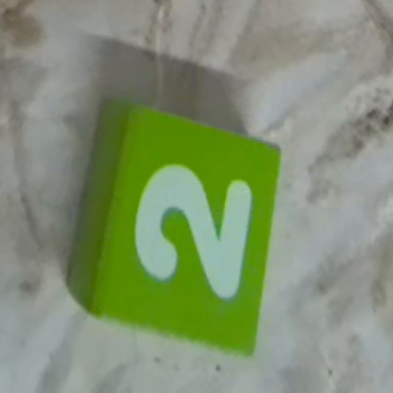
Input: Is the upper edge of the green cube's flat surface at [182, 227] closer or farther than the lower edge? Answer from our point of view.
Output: Closer.
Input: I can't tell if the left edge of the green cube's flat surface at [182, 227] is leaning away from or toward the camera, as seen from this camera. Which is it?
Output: Toward the camera.
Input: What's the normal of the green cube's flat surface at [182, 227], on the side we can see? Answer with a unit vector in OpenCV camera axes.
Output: [0.35, 0.14, -0.93]
